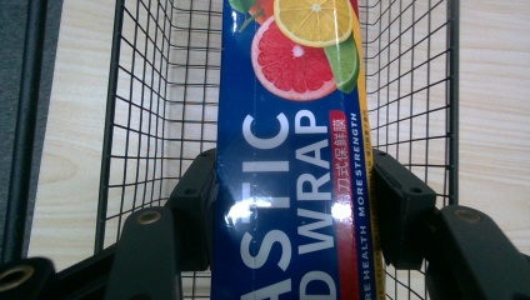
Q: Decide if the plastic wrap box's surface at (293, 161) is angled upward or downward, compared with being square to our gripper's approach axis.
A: up
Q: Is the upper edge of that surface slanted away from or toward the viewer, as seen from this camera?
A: away
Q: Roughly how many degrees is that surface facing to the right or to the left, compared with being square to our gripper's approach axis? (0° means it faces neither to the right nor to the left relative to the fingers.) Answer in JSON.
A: {"direction": "none", "degrees": 0}
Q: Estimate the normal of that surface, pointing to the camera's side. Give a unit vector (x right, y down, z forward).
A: (0.01, -0.19, -0.98)
